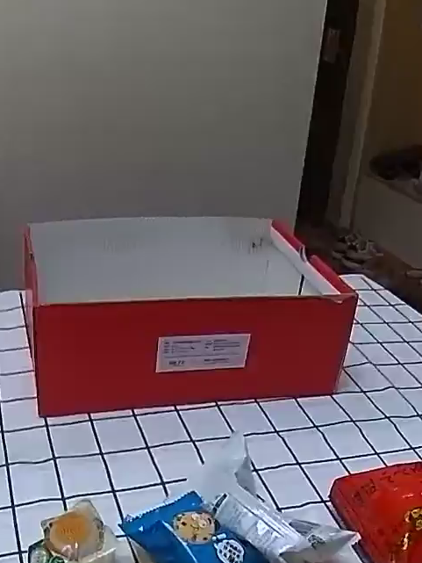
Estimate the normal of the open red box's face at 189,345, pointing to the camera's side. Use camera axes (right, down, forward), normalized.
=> x=0.26, y=0.46, z=-0.85
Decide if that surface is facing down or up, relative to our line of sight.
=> down
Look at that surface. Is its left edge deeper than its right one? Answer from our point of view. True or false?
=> false
